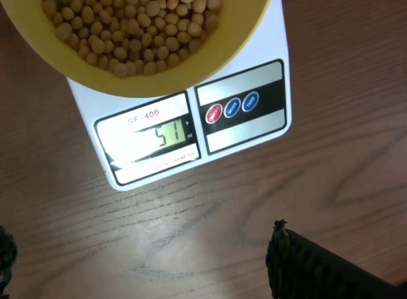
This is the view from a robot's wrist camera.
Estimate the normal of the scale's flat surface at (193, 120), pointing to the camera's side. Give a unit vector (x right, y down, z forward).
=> x=0.37, y=0.37, z=-0.85
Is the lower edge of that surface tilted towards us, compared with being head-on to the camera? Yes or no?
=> no
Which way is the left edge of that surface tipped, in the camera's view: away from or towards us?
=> towards us
